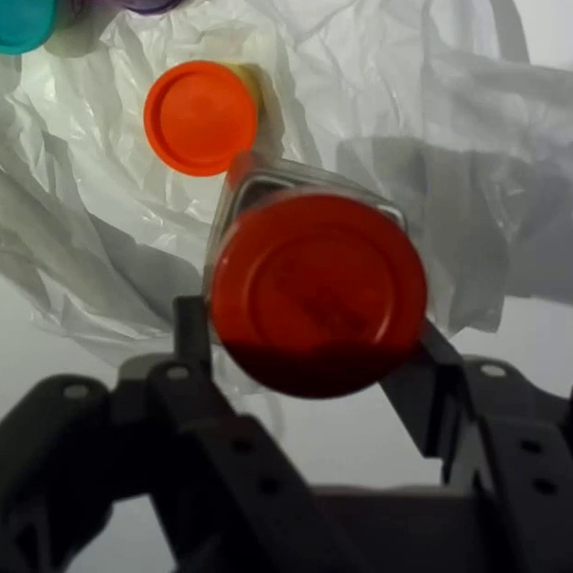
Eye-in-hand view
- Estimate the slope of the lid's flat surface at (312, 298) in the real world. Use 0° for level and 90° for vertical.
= 21 deg.
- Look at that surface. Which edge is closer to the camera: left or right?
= The left edge.
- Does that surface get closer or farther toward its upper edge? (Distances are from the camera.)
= Closer.
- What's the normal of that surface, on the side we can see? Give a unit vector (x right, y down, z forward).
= (0.11, 0.21, -0.97)
